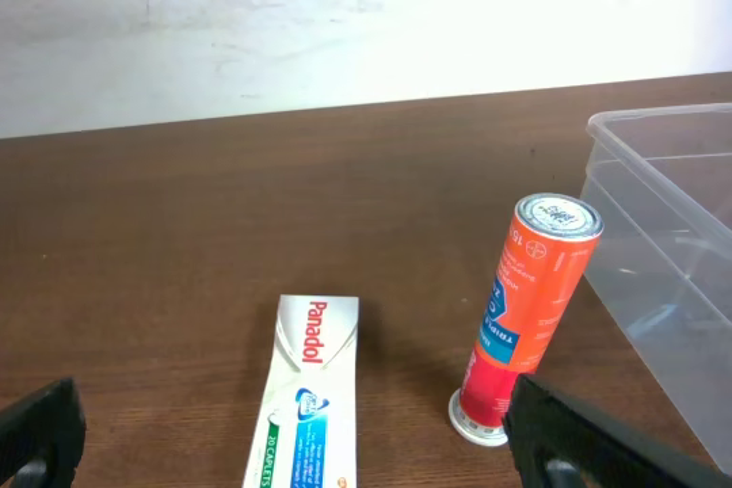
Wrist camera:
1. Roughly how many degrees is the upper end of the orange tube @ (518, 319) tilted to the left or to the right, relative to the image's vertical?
24 degrees right
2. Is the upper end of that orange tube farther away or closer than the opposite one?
closer
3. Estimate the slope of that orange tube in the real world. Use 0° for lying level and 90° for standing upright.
87 degrees
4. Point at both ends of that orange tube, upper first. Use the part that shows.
(571, 196) and (465, 439)
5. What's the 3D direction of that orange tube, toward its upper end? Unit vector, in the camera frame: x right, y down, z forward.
(0.05, -0.75, -0.66)
